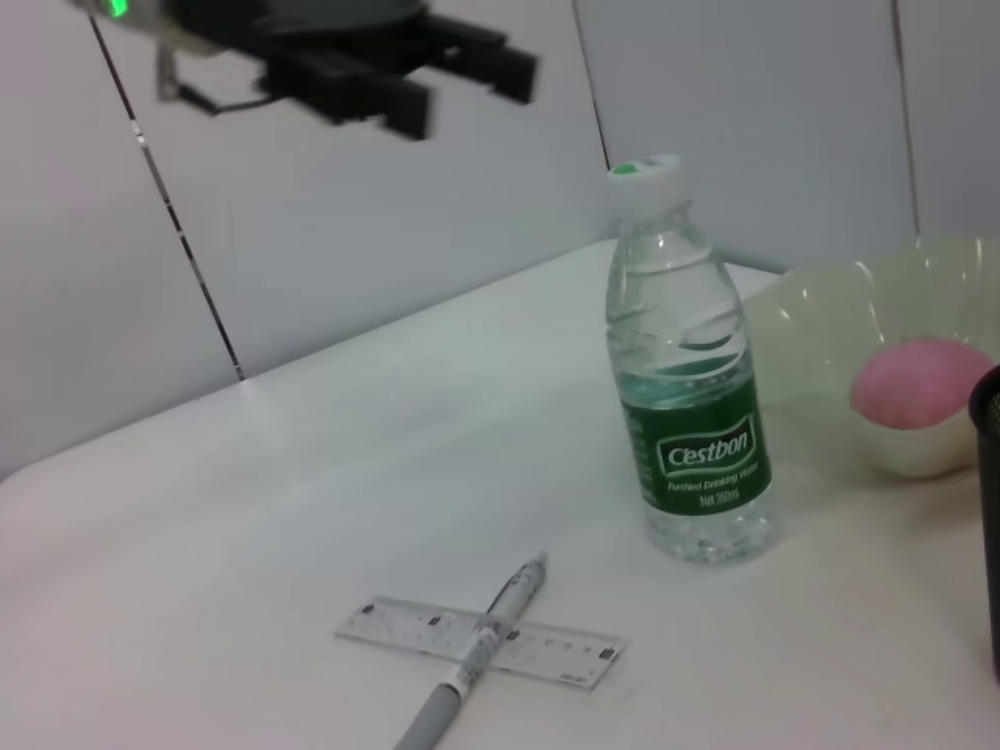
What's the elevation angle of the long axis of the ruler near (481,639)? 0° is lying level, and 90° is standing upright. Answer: 2 degrees.
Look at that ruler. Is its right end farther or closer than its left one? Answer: Closer.
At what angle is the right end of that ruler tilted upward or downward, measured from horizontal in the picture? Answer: 11 degrees downward.
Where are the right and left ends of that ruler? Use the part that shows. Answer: (624,668) and (339,612)
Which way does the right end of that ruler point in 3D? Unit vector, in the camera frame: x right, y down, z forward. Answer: (0.78, -0.02, -0.62)
